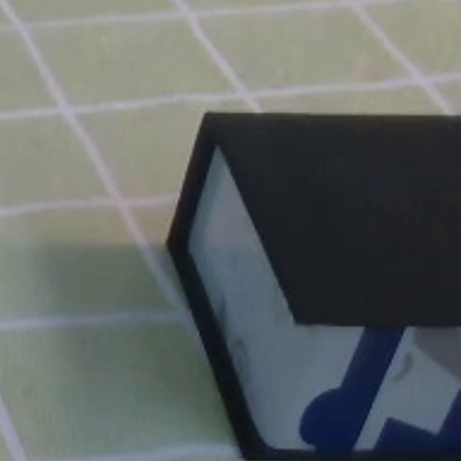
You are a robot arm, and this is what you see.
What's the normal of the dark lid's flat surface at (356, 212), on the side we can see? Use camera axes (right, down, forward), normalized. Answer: (0.25, -0.71, -0.65)
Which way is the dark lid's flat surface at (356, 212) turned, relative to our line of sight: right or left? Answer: Right
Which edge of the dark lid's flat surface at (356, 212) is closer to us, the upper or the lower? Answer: The lower edge
